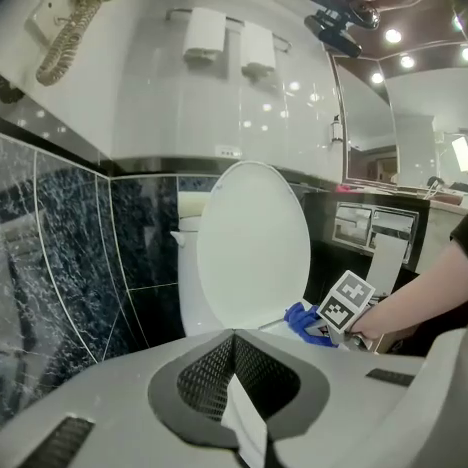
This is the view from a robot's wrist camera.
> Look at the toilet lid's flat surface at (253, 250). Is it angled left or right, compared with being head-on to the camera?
Right.
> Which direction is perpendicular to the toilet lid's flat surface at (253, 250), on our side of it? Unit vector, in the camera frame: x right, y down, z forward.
[0.39, -0.07, -0.92]
